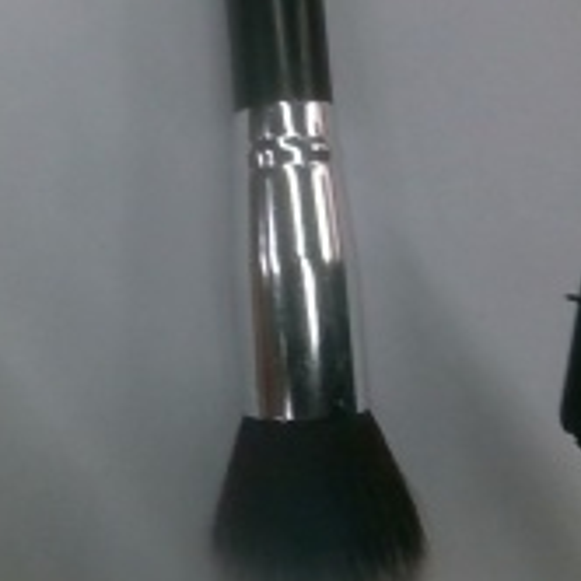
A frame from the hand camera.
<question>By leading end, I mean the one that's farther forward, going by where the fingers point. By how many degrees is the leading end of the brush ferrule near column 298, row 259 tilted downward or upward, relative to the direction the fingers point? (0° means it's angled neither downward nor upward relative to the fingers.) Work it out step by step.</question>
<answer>Ends: upper column 280, row 102; lower column 316, row 418
Axis, lower to upper (right, down, forward): (-0.11, -0.99, -0.02)
Fingers: (-0.15, -0.36, 0.92)
Result: Upward by 69°.</answer>
